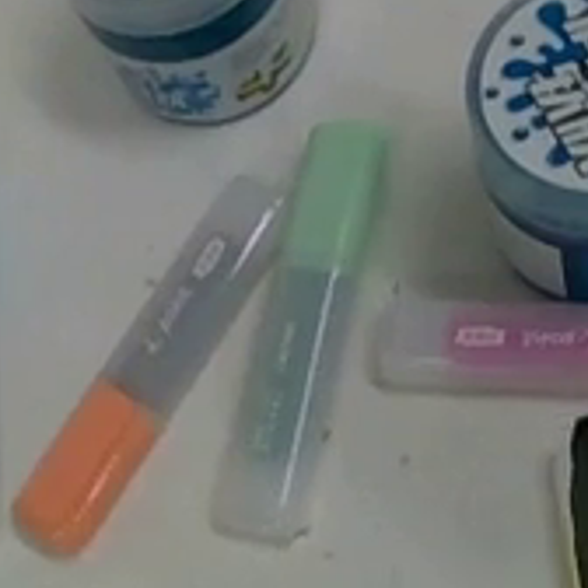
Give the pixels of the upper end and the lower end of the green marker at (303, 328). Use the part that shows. (353, 120) and (253, 538)
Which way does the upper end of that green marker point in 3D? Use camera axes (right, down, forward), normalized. (0.23, -0.95, 0.19)
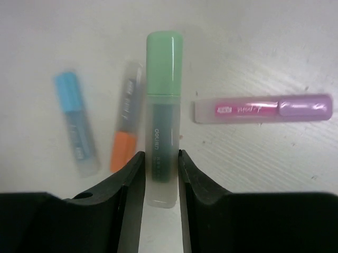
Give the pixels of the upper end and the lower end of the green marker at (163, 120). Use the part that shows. (162, 31) and (163, 207)
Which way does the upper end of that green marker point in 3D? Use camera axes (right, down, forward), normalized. (0.00, -1.00, -0.08)
